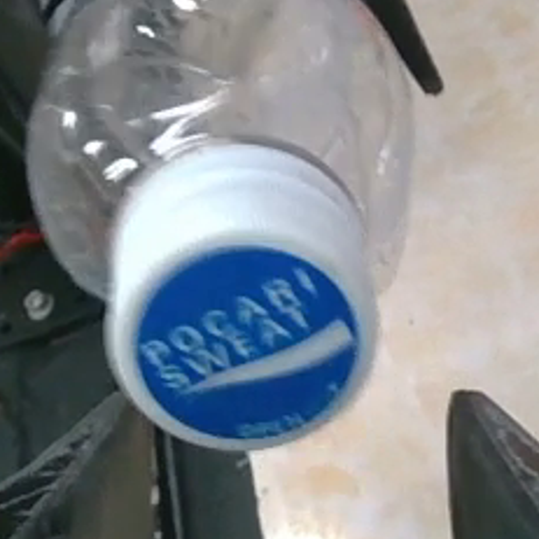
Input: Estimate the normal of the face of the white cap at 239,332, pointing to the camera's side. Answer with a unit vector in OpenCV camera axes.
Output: [0.02, 0.45, -0.89]
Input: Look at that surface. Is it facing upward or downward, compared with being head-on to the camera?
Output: Down
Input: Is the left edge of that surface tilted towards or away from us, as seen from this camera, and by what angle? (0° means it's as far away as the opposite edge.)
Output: 0°
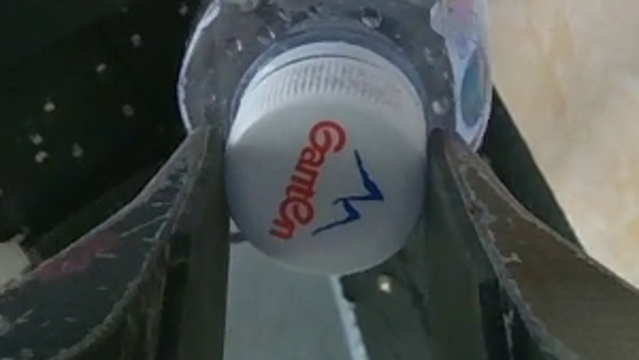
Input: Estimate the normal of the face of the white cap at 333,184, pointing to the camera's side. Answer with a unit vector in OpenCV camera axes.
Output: [-0.02, 0.47, -0.88]
